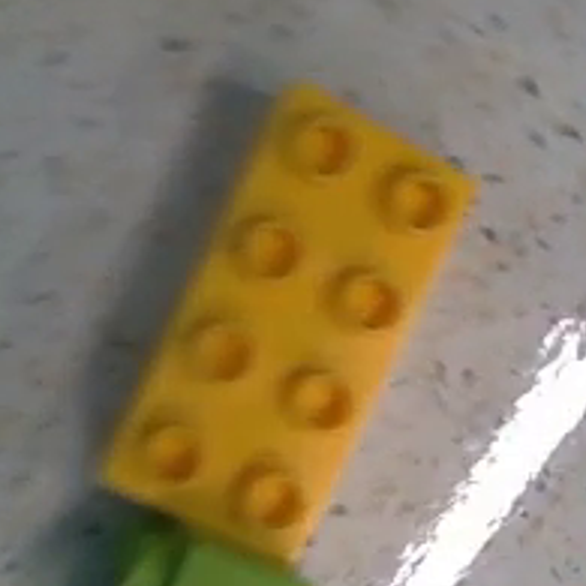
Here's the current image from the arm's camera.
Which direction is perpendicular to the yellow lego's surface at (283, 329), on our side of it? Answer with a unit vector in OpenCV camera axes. [0.18, -0.01, -0.98]
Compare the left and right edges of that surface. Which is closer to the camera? left
